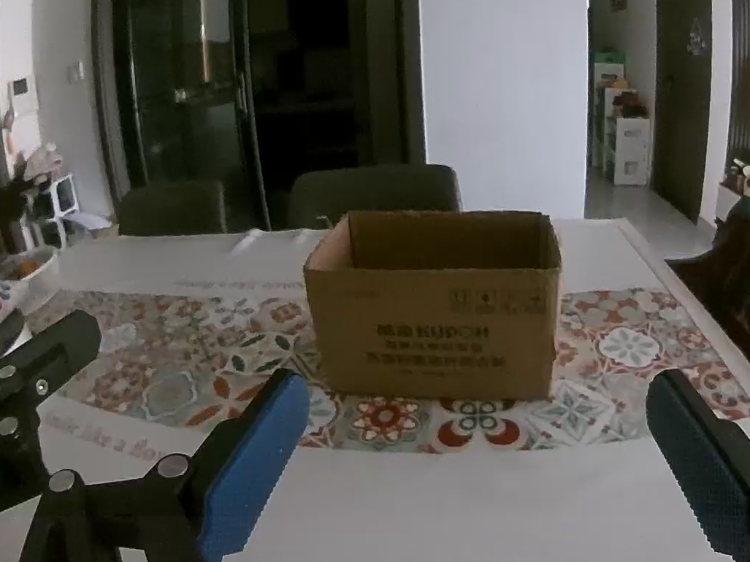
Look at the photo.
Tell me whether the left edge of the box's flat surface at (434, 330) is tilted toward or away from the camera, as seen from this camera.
away
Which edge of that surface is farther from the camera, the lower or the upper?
lower
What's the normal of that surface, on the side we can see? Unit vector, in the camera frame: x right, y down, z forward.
[-0.26, 0.47, -0.84]
